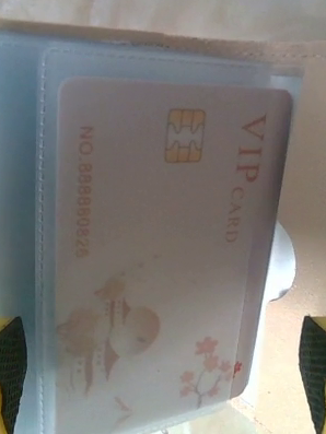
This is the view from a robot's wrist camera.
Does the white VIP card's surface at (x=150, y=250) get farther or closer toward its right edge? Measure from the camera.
farther
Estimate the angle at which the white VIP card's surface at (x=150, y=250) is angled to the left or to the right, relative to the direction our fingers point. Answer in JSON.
{"direction": "right", "degrees": 25}
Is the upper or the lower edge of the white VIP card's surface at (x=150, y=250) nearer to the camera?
upper
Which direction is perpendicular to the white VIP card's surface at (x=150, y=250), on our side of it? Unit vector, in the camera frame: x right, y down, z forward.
x=0.42, y=0.35, z=-0.84
